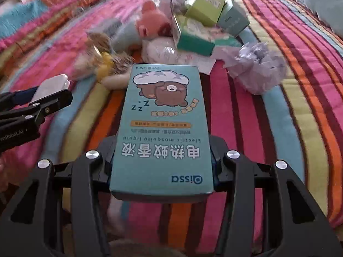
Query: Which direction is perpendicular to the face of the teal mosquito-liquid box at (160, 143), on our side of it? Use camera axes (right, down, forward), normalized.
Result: (0.03, -0.51, -0.86)
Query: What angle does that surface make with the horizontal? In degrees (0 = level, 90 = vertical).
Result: 7°
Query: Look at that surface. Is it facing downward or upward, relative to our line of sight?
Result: up
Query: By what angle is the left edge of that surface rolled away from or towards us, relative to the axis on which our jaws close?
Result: 0°
